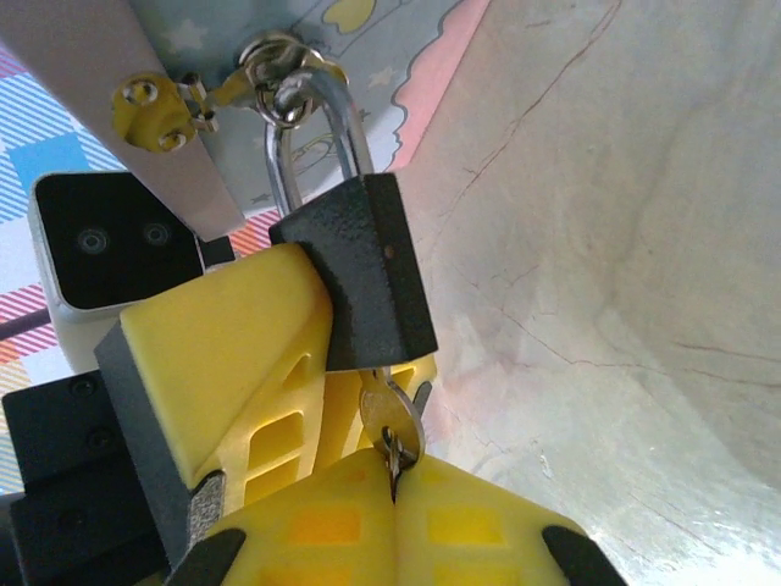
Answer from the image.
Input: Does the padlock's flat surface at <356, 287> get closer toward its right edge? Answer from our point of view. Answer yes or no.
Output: Yes
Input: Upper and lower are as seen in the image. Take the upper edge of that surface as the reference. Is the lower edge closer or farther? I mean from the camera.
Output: Farther
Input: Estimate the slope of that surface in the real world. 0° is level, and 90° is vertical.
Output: 36 degrees
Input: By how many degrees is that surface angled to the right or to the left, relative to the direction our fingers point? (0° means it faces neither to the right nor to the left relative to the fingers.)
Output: To the left by 43 degrees
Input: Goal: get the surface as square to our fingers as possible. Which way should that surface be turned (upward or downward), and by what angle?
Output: Turn it downward by 12 degrees
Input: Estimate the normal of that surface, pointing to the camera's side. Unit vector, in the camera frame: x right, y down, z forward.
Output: x=-0.67, y=0.18, z=-0.72
